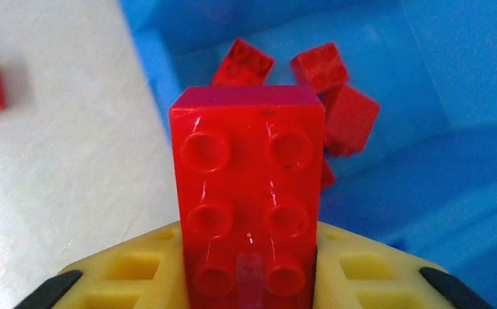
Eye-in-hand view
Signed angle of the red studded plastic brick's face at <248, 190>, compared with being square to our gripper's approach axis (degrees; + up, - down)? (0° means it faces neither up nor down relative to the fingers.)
13
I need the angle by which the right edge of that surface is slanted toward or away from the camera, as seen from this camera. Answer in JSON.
{"direction": "away", "degrees": 1}
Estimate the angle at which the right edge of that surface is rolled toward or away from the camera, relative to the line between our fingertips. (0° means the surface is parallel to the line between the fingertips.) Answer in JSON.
{"direction": "away", "degrees": 1}
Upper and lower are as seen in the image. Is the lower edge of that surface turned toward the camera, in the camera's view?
no
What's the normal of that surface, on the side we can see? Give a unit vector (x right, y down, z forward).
x=0.02, y=0.32, z=-0.95
